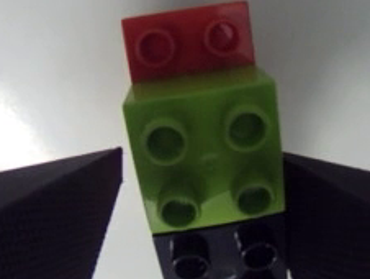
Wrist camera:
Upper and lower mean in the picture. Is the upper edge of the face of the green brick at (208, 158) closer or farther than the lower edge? Closer.
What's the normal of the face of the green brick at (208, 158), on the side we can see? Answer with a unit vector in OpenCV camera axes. [0.03, 0.35, -0.94]
